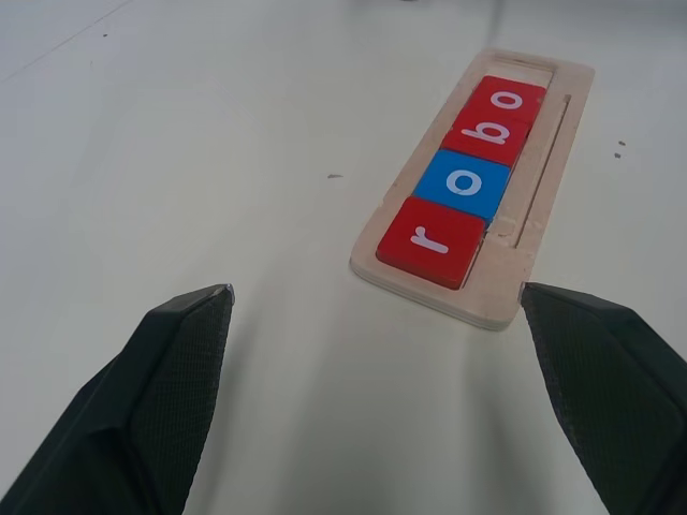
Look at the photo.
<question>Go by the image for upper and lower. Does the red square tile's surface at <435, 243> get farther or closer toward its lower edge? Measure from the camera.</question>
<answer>Closer.</answer>
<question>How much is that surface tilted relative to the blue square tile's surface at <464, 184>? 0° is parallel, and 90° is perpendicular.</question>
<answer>2°.</answer>
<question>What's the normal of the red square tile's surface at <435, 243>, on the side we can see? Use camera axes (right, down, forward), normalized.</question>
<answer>(-0.03, -0.60, -0.80)</answer>
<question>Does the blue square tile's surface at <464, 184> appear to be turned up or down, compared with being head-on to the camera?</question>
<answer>Up.</answer>
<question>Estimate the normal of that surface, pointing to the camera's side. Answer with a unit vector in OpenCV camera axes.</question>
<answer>(-0.02, -0.63, -0.78)</answer>
